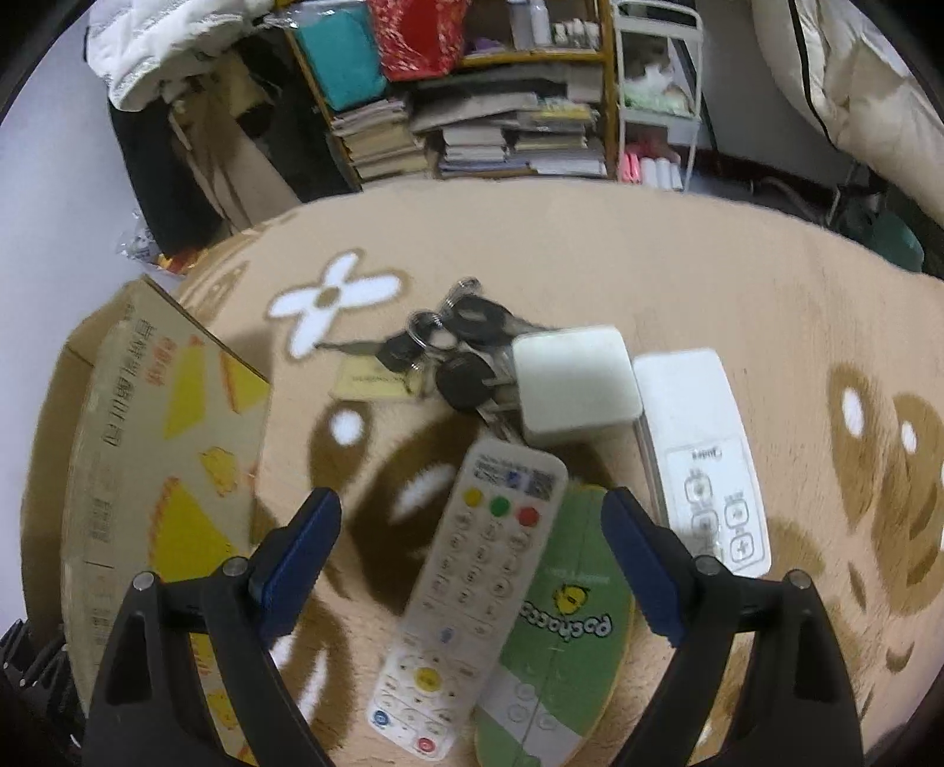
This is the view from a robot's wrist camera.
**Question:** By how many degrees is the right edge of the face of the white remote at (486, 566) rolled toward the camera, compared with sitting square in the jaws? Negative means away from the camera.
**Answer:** 20

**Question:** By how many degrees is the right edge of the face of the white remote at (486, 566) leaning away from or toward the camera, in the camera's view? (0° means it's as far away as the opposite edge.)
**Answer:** toward by 18 degrees

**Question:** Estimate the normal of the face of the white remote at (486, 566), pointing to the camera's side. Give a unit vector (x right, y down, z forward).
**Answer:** [-0.34, -0.44, -0.83]

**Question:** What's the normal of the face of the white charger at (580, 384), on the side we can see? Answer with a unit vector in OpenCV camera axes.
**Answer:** [-0.14, -0.41, -0.90]

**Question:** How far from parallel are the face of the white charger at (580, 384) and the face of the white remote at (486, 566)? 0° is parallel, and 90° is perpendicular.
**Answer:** 12 degrees

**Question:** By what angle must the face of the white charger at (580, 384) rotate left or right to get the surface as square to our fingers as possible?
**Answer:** turn it right by 11 degrees

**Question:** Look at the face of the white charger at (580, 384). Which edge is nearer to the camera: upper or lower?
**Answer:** lower

